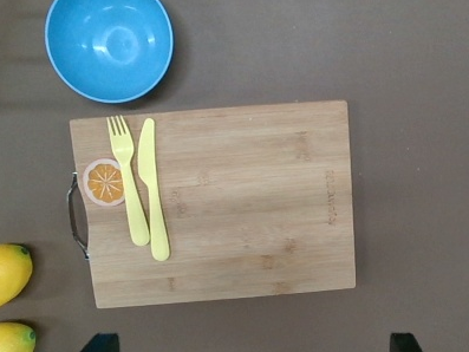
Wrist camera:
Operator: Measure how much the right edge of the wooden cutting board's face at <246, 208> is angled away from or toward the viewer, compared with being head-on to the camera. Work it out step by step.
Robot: Normal (right, down, forward): x=-0.07, y=0.16, z=-0.98
Result: 2 degrees toward the viewer
